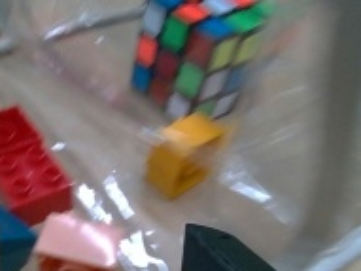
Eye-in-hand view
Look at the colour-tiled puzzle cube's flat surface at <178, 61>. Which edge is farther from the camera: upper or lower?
lower
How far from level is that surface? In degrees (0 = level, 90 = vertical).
87°
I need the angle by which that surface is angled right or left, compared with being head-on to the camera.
45° left
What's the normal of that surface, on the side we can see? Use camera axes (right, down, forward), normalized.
x=-0.69, y=0.28, z=-0.67
